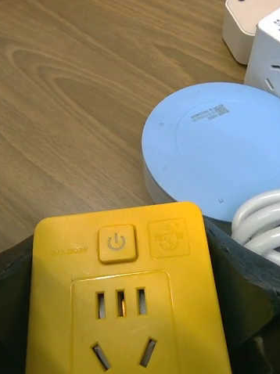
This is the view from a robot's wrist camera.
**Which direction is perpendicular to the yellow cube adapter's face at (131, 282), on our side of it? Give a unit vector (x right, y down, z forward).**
x=-0.09, y=-0.49, z=-0.87

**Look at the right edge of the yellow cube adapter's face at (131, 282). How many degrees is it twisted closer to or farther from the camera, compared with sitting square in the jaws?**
4 deg closer.

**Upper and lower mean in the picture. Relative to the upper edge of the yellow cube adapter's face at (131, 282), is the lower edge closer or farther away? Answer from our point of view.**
Closer.

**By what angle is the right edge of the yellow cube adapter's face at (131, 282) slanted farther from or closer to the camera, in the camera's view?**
7 deg closer.

